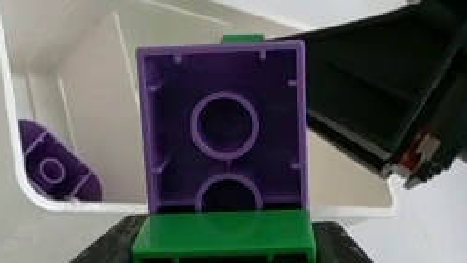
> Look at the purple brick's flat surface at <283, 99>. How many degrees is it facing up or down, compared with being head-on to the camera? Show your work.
Normal (right, down, forward): [-0.06, 0.21, -0.98]
Result: 10° down
